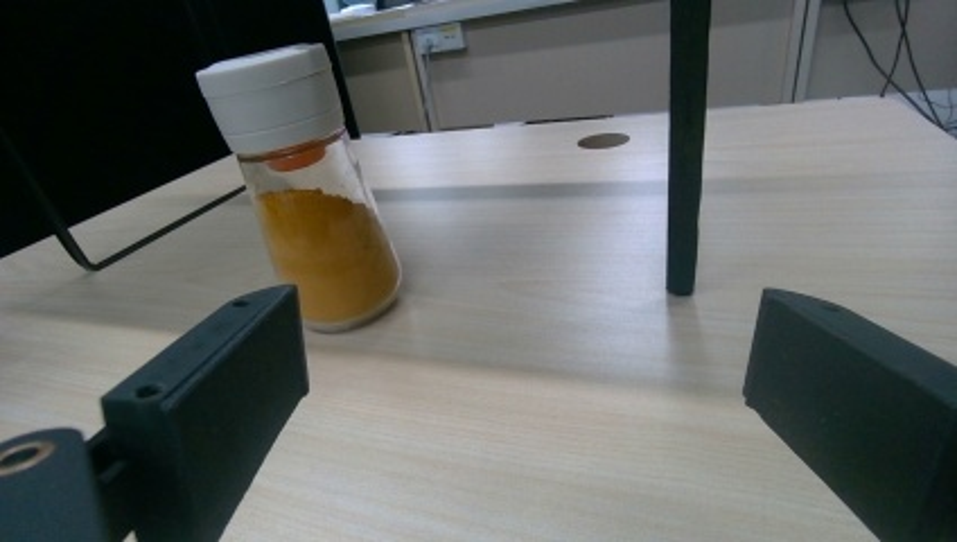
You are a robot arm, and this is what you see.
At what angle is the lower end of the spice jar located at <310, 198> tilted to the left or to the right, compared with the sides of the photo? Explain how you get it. Ends: lower <361, 323>; upper <252, 55>
Result: 22 degrees right.
